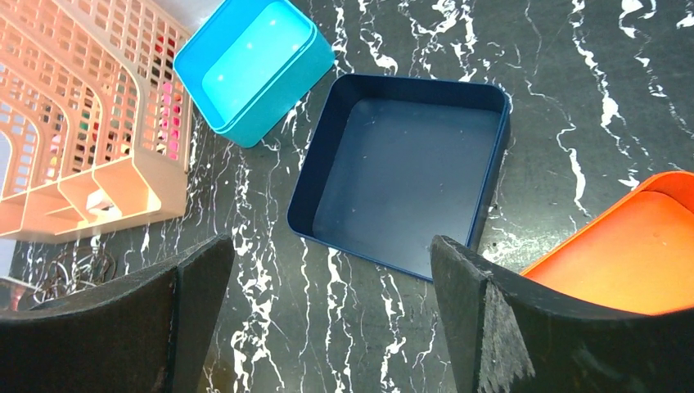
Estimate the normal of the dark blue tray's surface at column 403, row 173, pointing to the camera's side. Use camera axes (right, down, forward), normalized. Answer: x=-0.42, y=-0.25, z=-0.87
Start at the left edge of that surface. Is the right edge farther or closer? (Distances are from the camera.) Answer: Closer
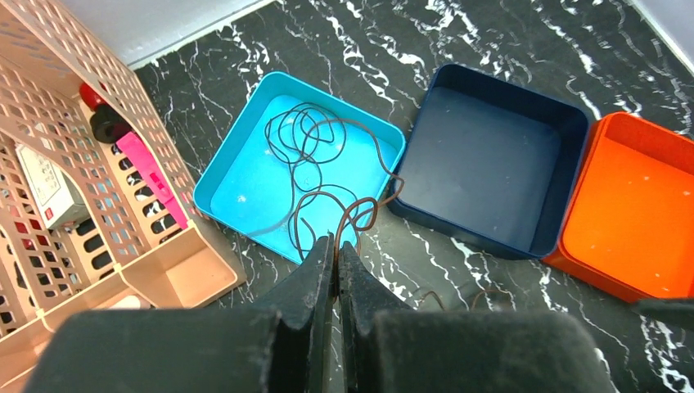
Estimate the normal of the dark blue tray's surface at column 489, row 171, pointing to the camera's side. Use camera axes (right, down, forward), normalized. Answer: x=0.01, y=-0.21, z=-0.98
